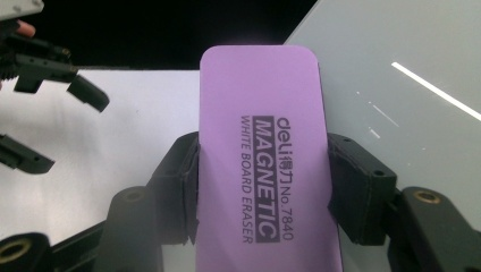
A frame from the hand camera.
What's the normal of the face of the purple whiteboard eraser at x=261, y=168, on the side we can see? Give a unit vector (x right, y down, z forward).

(0.00, -0.22, -0.97)

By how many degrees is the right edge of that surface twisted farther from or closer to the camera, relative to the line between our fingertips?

closer to the camera by 1 degree

